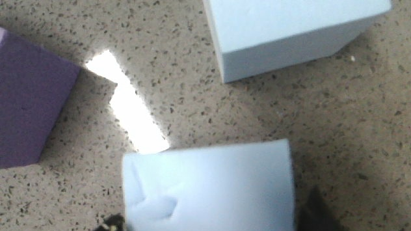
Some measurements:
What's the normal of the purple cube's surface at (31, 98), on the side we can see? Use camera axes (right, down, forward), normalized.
[0.89, 0.45, -0.10]

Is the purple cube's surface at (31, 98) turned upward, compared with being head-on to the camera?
No

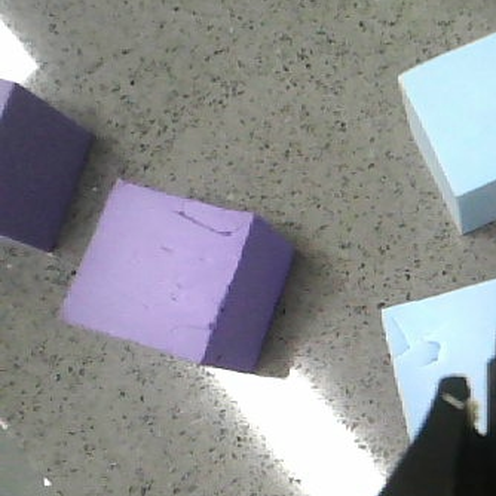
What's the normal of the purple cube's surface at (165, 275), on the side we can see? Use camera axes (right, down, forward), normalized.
[-0.30, -0.22, -0.93]

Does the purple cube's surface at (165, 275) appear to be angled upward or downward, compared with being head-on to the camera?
Up

